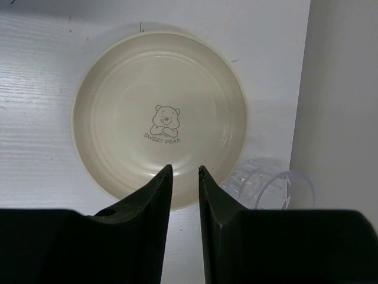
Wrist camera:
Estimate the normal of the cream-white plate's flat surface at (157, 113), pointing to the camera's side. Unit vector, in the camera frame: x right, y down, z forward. [0.32, 0.16, -0.93]
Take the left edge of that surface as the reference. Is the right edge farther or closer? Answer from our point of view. Farther.
